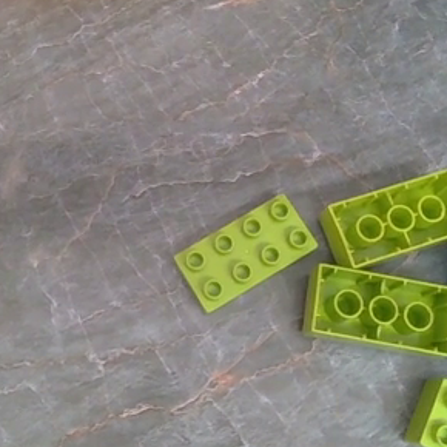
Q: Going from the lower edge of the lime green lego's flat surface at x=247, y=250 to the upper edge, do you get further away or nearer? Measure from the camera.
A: Further away
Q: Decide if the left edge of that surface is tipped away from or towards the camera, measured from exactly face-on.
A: Towards
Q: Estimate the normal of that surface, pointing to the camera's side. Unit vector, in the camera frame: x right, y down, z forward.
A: (0.10, -0.26, -0.96)
